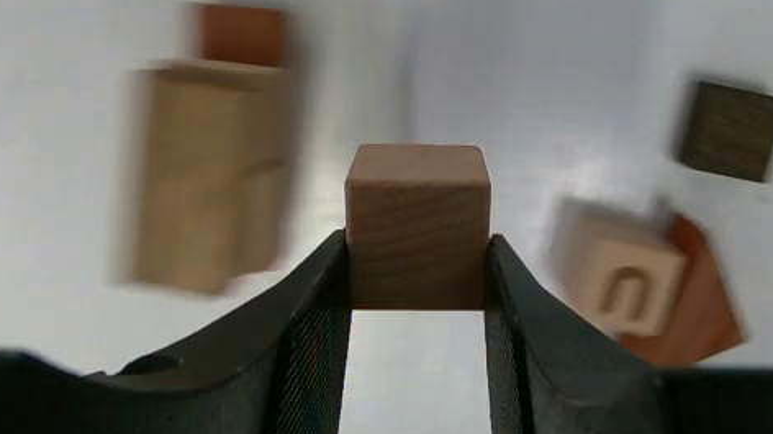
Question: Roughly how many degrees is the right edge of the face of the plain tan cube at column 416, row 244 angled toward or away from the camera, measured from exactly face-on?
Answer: Toward the camera by 3°

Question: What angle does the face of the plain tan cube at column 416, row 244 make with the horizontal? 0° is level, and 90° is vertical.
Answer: 8°

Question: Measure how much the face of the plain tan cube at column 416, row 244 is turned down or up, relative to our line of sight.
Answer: Down by 26°

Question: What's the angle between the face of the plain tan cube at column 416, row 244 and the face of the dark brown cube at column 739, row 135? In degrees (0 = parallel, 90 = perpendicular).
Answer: 9°

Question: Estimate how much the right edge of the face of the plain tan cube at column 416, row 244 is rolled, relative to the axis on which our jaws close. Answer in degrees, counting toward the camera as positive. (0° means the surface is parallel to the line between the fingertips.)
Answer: 0

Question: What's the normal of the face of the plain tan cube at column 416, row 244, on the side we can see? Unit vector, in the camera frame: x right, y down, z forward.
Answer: (-0.09, 0.39, -0.91)

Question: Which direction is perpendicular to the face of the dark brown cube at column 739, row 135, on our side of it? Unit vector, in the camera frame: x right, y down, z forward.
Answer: (-0.10, 0.25, -0.96)

